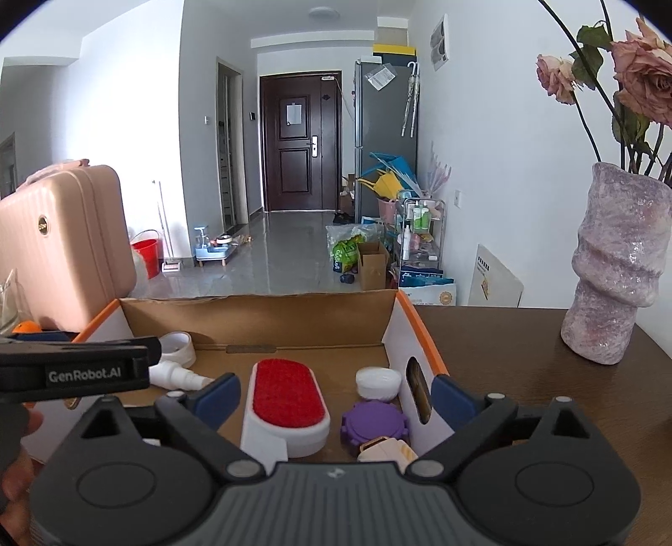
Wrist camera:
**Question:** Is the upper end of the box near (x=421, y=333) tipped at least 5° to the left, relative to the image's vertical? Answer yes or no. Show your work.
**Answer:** Ends: upper (x=398, y=290); lower (x=443, y=376)
Result: Yes.

